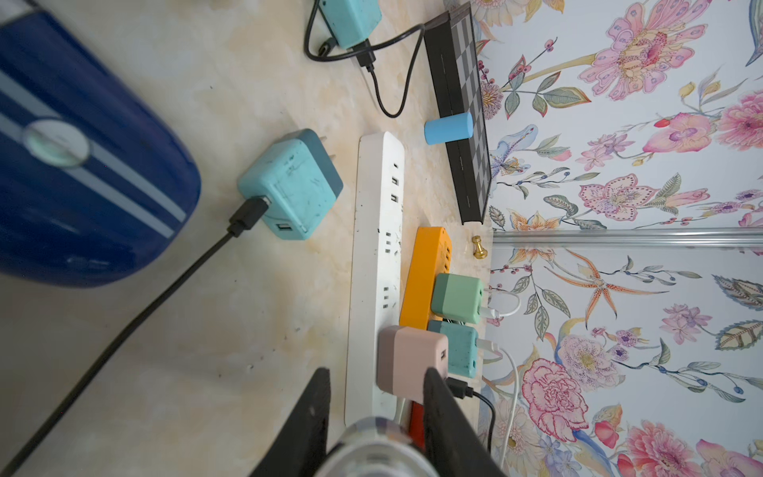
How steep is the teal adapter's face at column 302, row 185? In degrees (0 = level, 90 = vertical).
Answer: 2 degrees
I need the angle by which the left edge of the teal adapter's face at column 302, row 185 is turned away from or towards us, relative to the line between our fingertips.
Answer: Towards us by 57 degrees
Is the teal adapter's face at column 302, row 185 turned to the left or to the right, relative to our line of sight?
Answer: To the right
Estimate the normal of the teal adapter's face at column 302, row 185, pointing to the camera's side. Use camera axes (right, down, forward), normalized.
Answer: [0.85, 0.01, -0.53]
